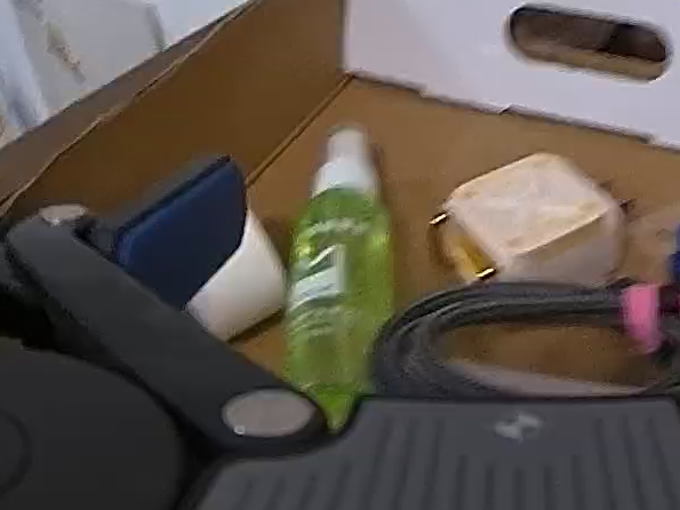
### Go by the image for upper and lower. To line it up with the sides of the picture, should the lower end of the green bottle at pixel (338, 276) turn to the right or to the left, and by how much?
Turn it 6° to the right

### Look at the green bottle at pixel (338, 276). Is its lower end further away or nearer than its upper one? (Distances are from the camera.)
Nearer

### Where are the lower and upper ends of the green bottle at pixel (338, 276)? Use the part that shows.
(324, 425) and (355, 127)

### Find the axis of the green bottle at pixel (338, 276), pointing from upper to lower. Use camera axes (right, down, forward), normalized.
x=-0.08, y=0.67, z=-0.73

